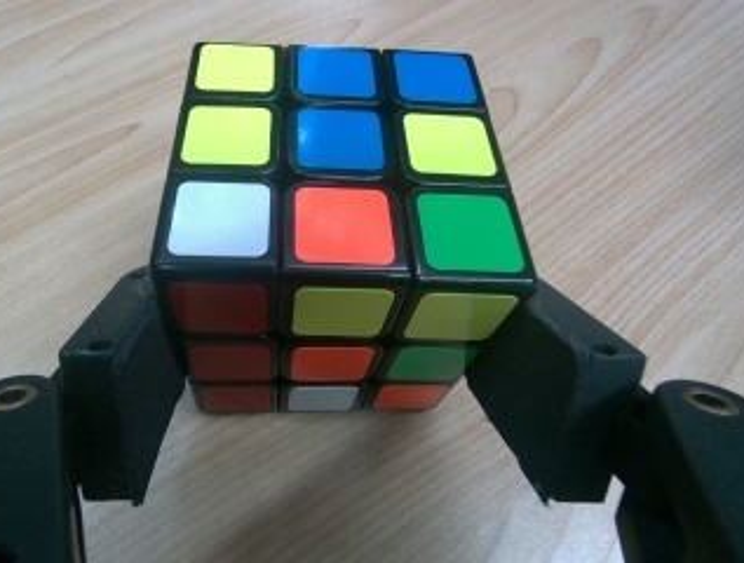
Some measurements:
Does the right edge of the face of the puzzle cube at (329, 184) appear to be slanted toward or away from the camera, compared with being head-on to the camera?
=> away
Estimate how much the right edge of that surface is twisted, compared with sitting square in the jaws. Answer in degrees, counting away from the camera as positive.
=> 2
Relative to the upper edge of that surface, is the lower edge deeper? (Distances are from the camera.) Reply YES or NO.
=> NO
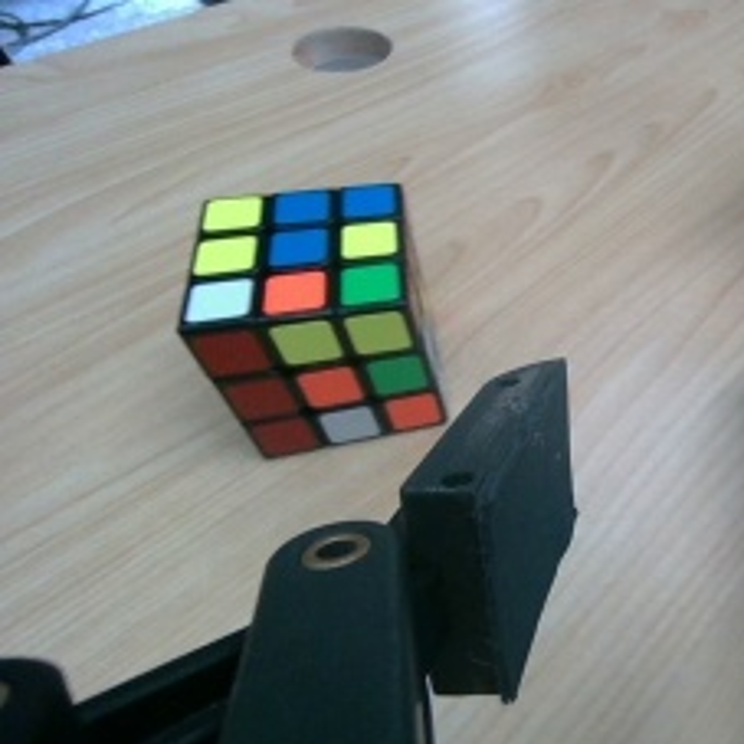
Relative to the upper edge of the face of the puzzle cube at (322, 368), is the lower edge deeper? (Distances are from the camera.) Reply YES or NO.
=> YES
